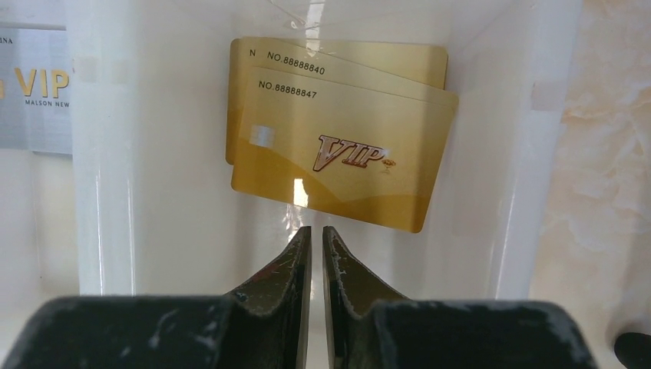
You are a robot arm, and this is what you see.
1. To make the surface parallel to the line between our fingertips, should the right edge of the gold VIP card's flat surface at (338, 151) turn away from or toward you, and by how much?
Turn it 2 degrees away from me
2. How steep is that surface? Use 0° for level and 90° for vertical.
7 degrees
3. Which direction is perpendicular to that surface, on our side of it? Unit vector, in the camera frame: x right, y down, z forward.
[-0.02, 0.07, -1.00]
